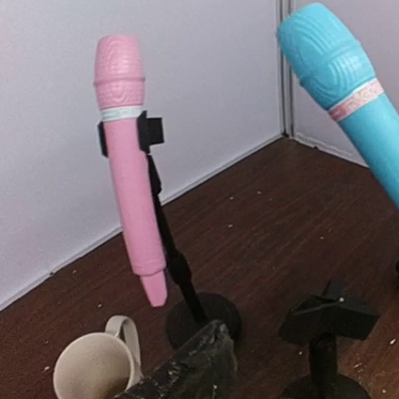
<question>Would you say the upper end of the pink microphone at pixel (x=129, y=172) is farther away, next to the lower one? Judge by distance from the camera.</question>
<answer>Nope</answer>
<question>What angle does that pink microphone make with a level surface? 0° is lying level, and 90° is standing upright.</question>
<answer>69°</answer>
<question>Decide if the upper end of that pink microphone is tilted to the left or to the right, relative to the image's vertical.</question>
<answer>Left</answer>
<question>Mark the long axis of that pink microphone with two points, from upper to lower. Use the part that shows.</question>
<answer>(x=118, y=35) and (x=160, y=306)</answer>
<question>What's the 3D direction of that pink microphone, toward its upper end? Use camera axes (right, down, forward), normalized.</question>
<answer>x=-0.15, y=-0.96, z=-0.24</answer>
